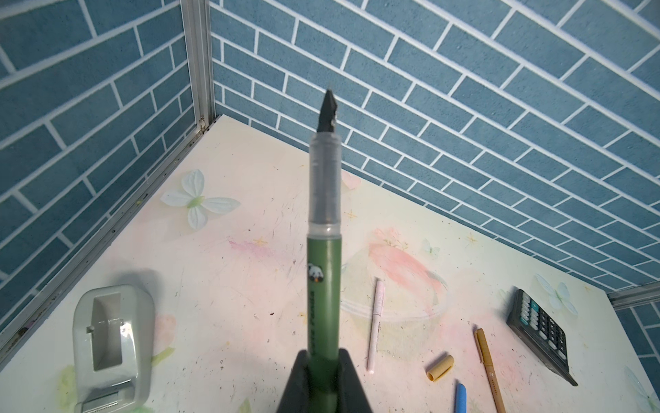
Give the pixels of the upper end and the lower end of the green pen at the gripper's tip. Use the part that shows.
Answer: (326, 89) and (321, 412)
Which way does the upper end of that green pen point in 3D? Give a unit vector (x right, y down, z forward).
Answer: (0.01, -1.00, 0.01)
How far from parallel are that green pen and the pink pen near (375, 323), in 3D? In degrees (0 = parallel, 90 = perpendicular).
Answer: 44 degrees
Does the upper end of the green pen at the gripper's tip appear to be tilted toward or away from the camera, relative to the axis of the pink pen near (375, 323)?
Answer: toward the camera
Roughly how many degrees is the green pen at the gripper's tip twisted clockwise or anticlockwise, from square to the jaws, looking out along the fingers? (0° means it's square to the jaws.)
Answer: 1 degree clockwise
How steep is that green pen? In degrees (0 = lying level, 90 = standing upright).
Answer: 35 degrees
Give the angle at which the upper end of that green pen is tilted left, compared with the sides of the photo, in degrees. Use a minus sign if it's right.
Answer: -1
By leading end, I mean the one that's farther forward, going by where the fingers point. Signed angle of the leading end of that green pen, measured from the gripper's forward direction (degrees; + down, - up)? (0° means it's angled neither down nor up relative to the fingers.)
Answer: -67
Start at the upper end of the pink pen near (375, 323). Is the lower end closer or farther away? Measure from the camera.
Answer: closer
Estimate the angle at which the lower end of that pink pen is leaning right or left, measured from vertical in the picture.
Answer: 8 degrees left
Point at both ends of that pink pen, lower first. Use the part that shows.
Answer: (369, 372) and (381, 280)
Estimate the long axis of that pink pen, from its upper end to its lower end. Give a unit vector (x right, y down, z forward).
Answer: (-0.26, 0.71, -0.65)
